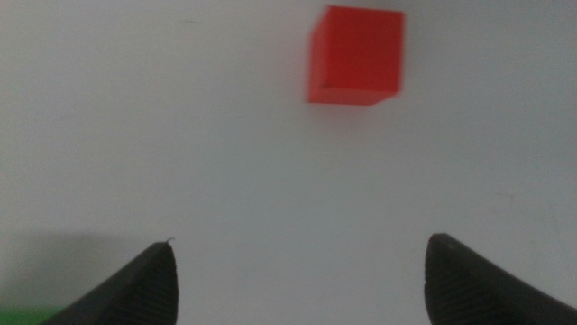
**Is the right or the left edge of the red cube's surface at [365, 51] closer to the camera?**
left

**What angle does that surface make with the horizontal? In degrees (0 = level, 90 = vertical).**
7°

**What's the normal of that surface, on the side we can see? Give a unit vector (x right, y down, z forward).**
[0.09, 0.08, -0.99]

